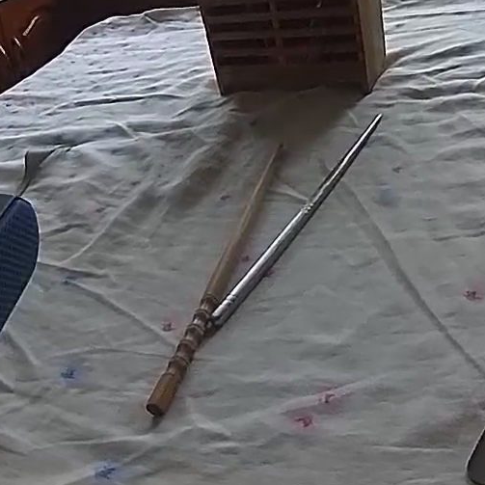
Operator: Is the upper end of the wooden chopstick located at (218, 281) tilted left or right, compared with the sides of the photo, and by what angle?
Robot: 25 deg right.
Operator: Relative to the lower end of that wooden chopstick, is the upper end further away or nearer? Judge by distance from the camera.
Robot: Further away.
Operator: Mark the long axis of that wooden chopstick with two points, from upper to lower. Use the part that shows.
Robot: (281, 143) and (154, 416)
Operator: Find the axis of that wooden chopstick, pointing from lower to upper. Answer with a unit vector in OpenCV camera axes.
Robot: (0.25, -0.58, 0.77)
